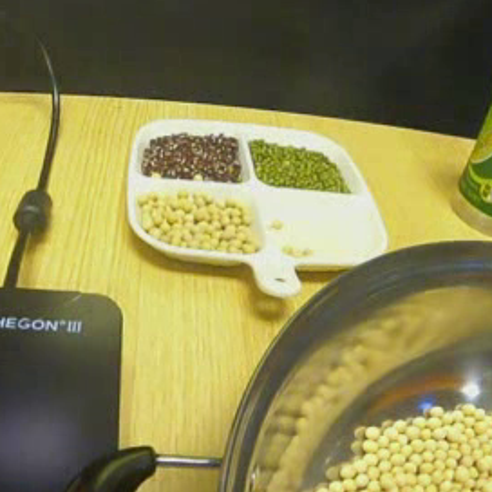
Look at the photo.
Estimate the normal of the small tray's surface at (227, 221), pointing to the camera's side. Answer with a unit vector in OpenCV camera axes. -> (0.16, -0.76, -0.64)
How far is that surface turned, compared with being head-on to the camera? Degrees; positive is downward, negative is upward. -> -52
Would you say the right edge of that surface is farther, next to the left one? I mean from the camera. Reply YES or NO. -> YES
